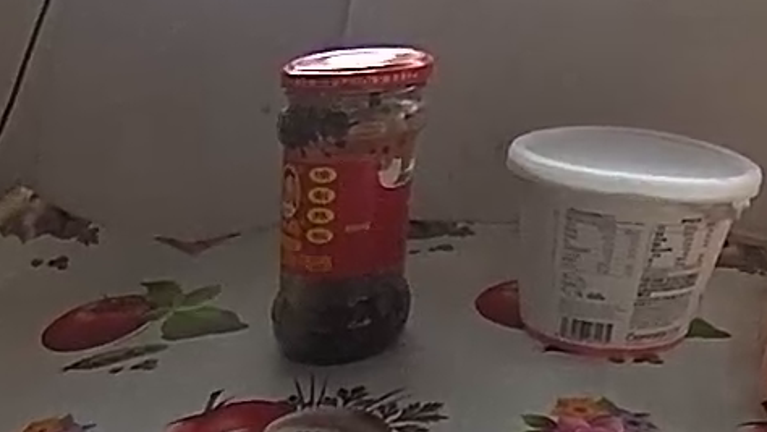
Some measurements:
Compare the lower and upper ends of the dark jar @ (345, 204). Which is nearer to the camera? upper
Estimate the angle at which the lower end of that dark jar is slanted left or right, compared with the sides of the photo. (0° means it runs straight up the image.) 5° left
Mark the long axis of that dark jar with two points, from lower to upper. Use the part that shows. (337, 364) and (363, 47)
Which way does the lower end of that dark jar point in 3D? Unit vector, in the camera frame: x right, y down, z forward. [-0.03, 0.95, 0.30]
